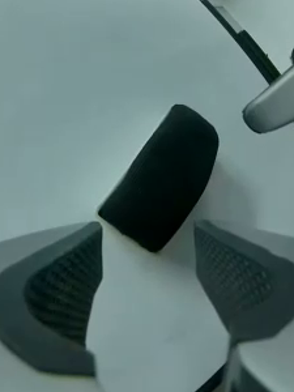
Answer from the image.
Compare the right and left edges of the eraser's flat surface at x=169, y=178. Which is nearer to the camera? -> The left edge.
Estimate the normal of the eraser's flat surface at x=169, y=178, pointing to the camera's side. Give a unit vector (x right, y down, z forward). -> (0.29, -0.03, -0.96)
